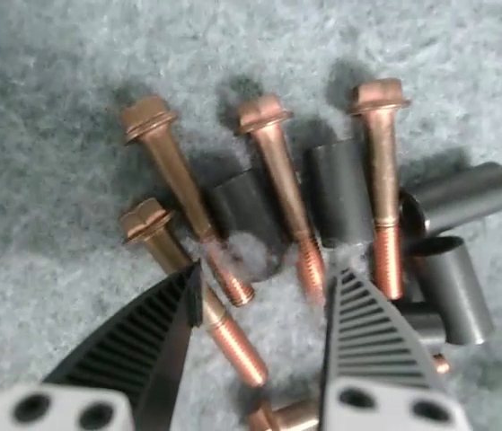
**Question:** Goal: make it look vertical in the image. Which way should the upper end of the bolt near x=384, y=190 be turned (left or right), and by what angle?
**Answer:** turn it 4 deg right

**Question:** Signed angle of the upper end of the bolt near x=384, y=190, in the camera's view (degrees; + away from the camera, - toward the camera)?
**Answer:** -7

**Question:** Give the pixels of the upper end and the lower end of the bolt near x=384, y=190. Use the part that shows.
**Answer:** x=376, y=80 and x=392, y=299

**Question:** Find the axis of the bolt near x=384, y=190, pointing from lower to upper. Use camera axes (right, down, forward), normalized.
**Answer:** [-0.12, -0.98, -0.15]

